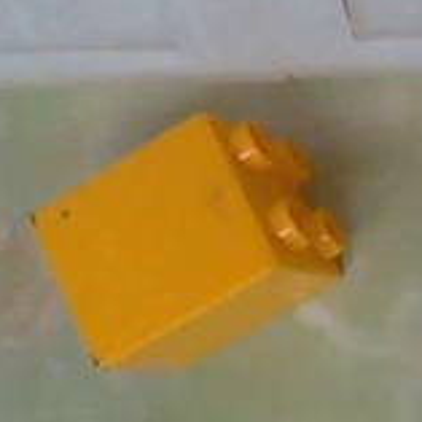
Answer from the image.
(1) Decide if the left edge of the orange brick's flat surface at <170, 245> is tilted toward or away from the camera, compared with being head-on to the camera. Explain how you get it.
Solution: Normal (right, down, forward): x=-0.46, y=-0.12, z=-0.88
Result: away
